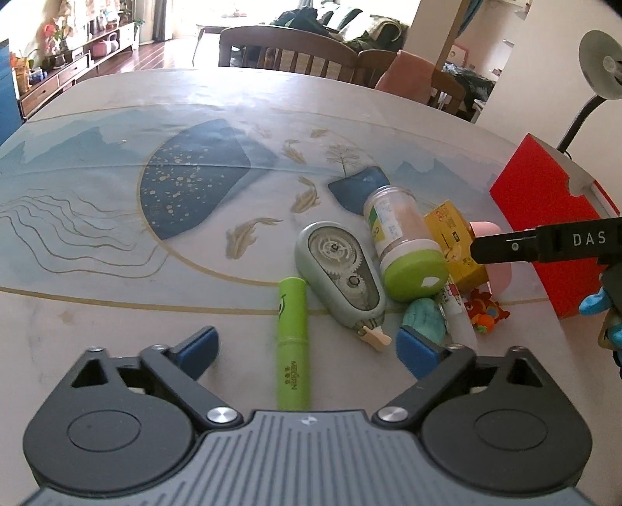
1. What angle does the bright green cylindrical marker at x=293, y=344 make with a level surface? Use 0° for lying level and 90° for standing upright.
0°.
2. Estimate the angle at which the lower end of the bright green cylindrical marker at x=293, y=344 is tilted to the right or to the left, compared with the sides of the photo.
0°.
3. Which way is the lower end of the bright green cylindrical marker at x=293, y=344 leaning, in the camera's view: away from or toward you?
Toward me.
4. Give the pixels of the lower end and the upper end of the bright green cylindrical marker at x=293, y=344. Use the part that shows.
x=293, y=410 and x=293, y=276
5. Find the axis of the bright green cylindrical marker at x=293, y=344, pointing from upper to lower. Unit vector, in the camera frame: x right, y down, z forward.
x=0.02, y=0.78, z=-0.63
